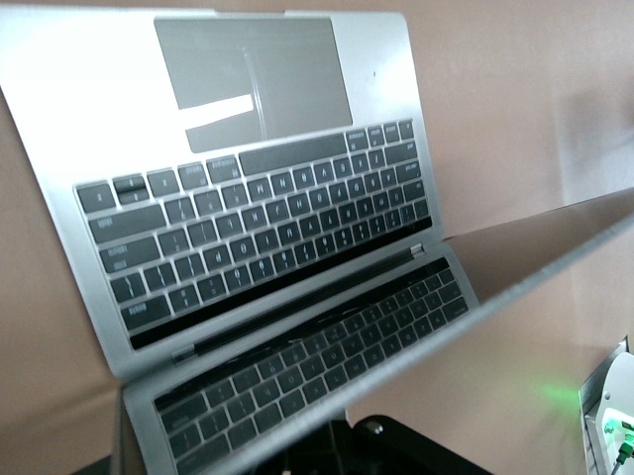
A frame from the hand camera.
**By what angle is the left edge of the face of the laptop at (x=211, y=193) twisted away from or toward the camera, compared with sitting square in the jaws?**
Toward by 33 degrees.

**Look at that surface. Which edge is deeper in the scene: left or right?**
Right.

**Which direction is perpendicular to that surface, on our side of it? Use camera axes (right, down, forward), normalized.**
(0.54, 0.02, -0.84)

